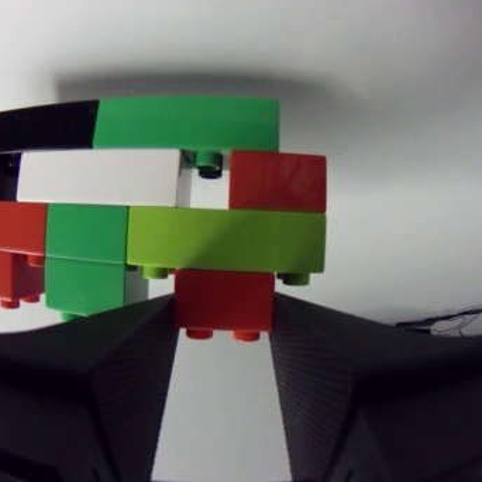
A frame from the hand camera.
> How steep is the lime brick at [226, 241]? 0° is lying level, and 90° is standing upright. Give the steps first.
Ends: left [128, 235]; right [325, 245]
Axis, right to left (right, down, forward): x=-1.00, y=-0.05, z=-0.04
Up: x=-0.08, y=0.92, z=-0.39
Result: 3 degrees
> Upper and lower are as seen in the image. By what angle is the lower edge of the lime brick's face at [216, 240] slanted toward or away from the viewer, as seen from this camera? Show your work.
Normal (right, down, forward): x=0.04, y=-0.03, z=-1.00
Result: 2 degrees toward
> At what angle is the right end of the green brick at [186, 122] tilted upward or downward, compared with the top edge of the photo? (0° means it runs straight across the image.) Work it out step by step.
Ends: right [279, 125]; left [93, 125]
Result: 0 degrees
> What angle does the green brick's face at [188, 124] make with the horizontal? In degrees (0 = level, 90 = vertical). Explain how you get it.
Normal (right, down, forward): x=0.04, y=-0.01, z=-1.00
Up: x=-0.08, y=0.92, z=-0.39
Result: 68 degrees
